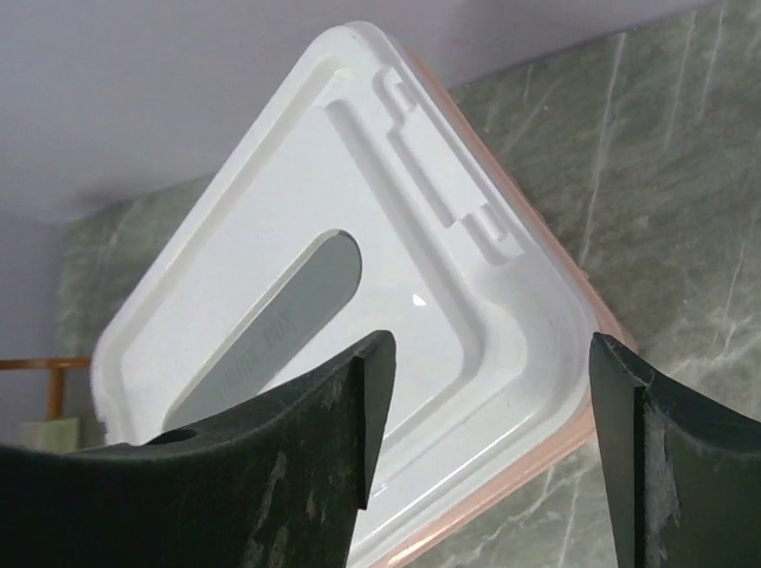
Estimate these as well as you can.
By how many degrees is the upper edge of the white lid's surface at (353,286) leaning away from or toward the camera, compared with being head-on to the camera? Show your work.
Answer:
Normal (right, down, forward): x=-0.68, y=-0.09, z=-0.73
Result: away by 7 deg
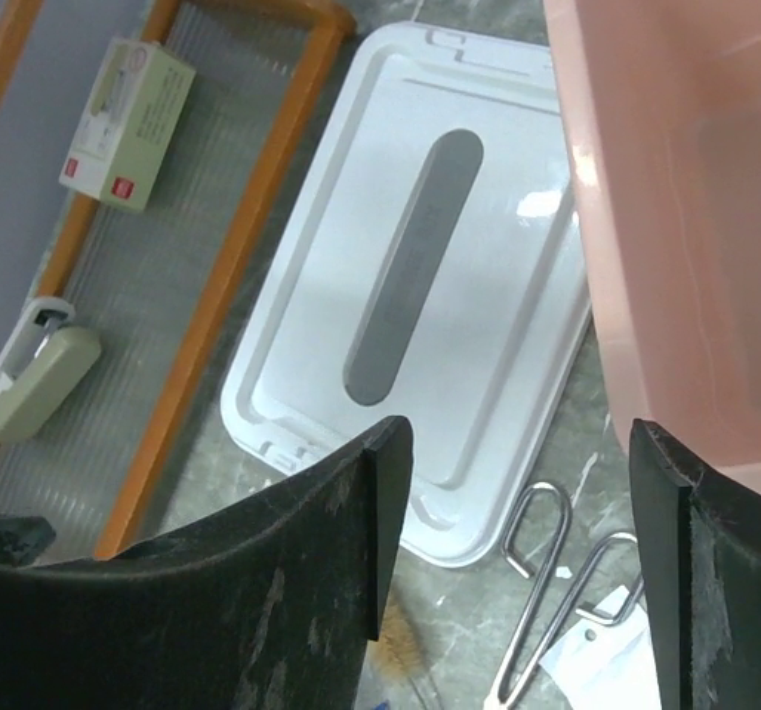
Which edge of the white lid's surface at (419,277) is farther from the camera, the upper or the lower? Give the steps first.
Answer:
Normal (right, down, forward): x=-0.58, y=-0.14, z=-0.80
Result: upper
